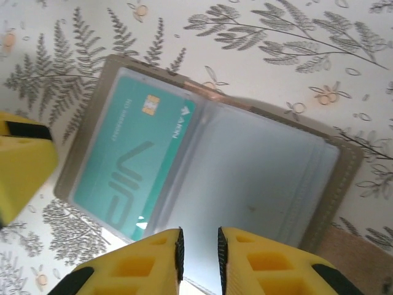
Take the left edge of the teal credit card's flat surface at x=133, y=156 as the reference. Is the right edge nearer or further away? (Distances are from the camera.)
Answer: Nearer
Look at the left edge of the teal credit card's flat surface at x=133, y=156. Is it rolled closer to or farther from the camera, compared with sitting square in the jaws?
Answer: Farther from the camera
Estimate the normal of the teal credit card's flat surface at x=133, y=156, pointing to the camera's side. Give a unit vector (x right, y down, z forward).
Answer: [-0.31, -0.06, -0.95]
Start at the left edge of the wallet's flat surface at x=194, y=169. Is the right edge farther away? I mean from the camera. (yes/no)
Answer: No
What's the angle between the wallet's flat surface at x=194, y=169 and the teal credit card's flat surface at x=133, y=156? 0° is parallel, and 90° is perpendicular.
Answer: 2°
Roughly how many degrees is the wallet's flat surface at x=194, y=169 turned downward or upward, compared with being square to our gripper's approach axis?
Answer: Upward by 28°
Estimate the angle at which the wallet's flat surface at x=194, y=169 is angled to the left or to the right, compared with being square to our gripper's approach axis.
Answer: To the left by 19°
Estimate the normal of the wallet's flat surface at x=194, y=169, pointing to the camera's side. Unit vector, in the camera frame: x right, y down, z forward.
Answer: [-0.29, -0.04, -0.95]
